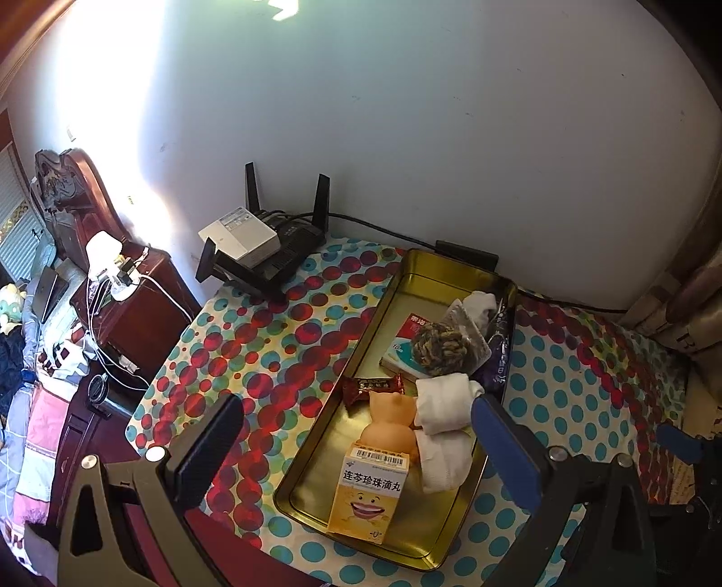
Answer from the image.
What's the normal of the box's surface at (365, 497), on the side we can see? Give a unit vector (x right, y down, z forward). x=-0.18, y=-0.15, z=-0.97
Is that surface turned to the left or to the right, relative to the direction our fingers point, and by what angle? to the left by 13 degrees
